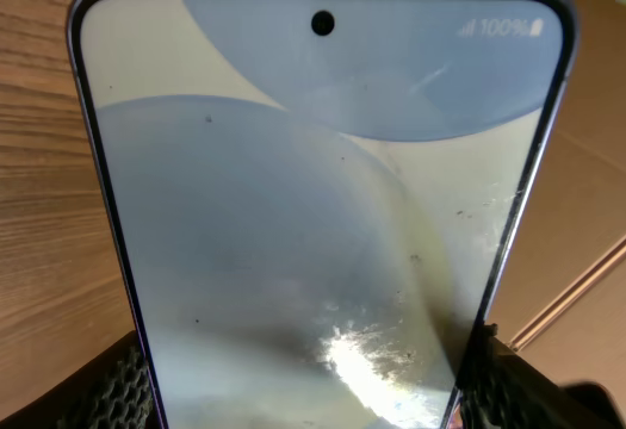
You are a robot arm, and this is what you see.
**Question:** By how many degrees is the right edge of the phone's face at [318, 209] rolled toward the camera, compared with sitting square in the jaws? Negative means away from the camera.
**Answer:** 1

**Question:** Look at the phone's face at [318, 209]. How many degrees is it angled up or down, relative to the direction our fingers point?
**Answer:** Down by 1°

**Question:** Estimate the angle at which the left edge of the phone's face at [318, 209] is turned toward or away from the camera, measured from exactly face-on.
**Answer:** Toward the camera by 2°

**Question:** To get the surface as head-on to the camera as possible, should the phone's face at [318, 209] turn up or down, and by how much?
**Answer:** Turn it up by 26°

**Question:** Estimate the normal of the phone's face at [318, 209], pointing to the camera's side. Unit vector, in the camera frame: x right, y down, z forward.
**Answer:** (0.02, 0.46, -0.89)

